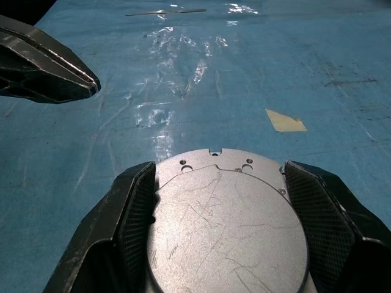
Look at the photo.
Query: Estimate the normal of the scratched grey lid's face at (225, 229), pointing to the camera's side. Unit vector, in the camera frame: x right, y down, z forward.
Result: (-0.04, -0.72, -0.69)
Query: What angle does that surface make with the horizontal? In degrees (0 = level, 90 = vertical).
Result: 4°
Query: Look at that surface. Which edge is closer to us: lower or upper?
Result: lower
